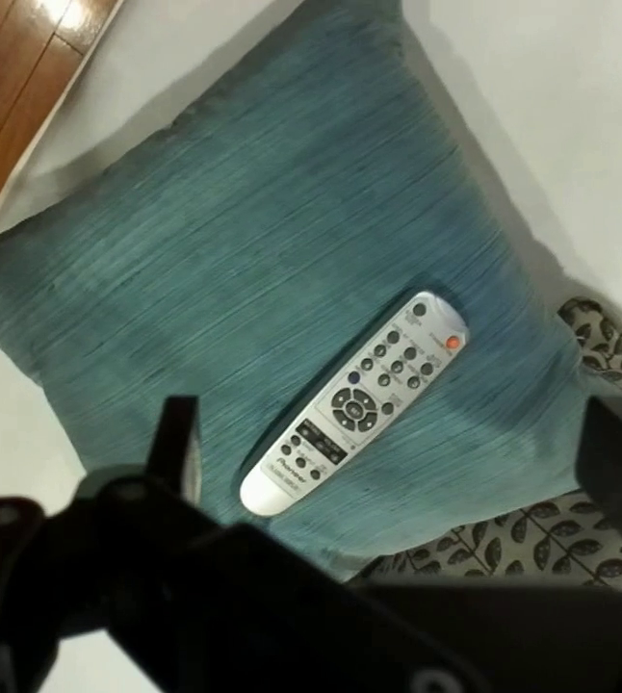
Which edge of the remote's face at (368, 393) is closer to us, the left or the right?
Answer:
left
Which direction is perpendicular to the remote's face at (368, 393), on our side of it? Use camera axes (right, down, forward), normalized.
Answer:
x=0.17, y=0.20, z=-0.96
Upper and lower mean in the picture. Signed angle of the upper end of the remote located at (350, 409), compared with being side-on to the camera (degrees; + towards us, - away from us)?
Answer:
4
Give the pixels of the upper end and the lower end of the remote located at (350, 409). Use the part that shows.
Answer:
(450, 305) and (251, 511)
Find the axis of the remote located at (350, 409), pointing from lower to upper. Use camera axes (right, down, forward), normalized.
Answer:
x=0.69, y=-0.73, z=-0.04
